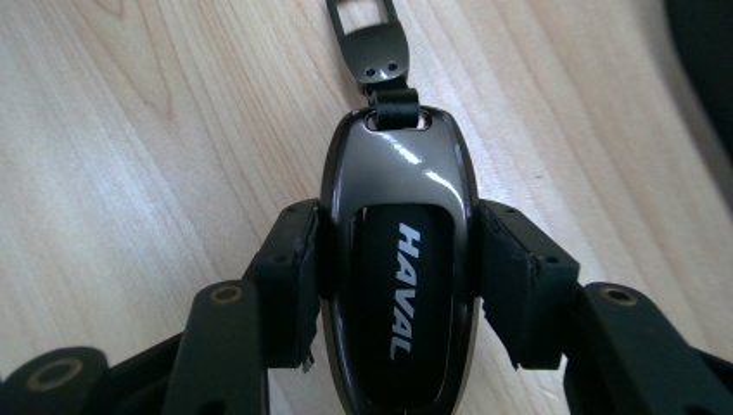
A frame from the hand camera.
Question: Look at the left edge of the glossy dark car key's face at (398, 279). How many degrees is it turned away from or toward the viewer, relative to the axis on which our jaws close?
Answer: 3° away from the viewer

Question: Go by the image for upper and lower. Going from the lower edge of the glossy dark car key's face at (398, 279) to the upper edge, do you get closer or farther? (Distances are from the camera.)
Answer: closer

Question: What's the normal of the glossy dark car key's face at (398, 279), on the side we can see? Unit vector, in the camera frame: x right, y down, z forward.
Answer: x=-0.05, y=0.09, z=-0.99

